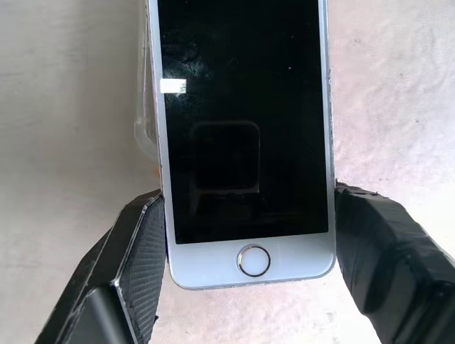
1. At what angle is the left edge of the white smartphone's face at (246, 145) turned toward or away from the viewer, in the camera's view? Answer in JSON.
{"direction": "toward", "degrees": 6}
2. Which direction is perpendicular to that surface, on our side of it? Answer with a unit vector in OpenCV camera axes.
[0.04, 0.06, -1.00]
